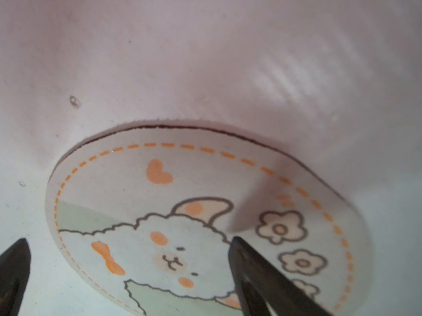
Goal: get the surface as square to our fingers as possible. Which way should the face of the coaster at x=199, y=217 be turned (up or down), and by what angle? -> Turn it 4° up.
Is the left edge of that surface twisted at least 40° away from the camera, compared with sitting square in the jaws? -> No.
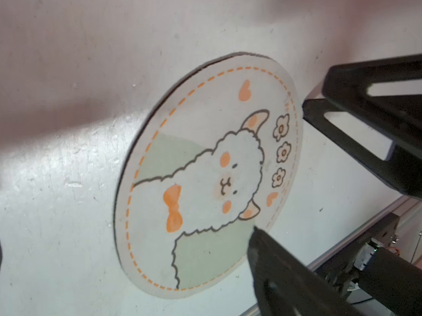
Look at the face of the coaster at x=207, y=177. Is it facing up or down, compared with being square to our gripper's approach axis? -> Up.
